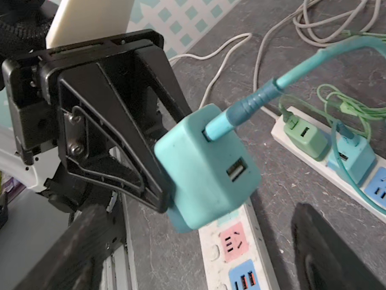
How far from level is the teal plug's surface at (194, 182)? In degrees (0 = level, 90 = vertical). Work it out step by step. Normal (right, down, forward): x=-0.59, y=0.40, z=-0.70
Up: x=-0.58, y=-0.46, z=-0.67
Result: 51°
